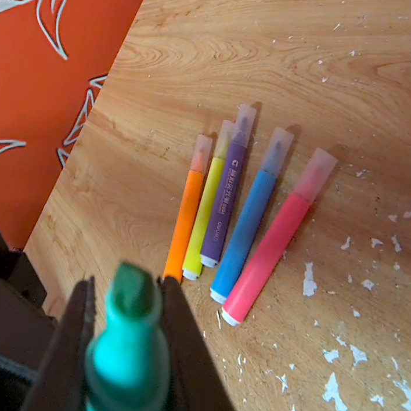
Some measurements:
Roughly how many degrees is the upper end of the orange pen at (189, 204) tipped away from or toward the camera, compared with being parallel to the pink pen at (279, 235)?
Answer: away by 23°
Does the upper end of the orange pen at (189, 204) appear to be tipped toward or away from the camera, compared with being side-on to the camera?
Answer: away
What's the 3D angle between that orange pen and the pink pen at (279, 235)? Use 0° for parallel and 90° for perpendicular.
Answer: 28°
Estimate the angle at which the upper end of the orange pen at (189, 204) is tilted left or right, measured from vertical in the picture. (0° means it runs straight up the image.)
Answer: right by 14°
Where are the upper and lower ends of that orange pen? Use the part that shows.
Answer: (207, 135) and (170, 279)
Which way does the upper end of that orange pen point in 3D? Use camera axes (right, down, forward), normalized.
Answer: x=0.27, y=-0.94, z=0.20
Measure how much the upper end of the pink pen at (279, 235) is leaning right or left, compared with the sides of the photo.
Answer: right by 31°
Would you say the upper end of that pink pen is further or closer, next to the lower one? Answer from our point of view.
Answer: closer
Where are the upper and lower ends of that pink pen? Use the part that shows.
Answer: (328, 153) and (227, 322)
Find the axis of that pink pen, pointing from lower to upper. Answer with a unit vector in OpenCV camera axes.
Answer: x=0.54, y=-0.82, z=-0.19
